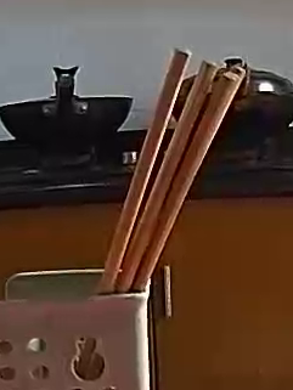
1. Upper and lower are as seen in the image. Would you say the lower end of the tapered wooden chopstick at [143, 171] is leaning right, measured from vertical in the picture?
nope
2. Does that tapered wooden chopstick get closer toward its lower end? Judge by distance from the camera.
nope
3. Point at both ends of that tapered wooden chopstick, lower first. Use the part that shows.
[104, 294] and [184, 49]
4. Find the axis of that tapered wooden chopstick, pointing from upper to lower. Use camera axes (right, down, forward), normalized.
[-0.27, 0.85, 0.45]
